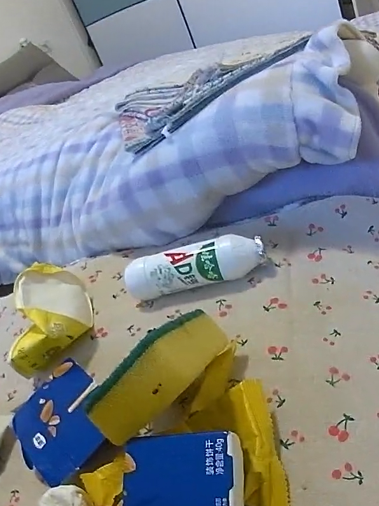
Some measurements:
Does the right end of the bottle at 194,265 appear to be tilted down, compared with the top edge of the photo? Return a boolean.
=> false
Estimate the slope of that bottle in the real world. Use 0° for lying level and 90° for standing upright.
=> 1°
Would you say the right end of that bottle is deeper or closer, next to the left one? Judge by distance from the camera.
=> closer
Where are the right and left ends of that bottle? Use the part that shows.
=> 264,250 and 124,285
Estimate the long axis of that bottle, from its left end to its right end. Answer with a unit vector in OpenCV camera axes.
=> (0.95, -0.25, -0.20)
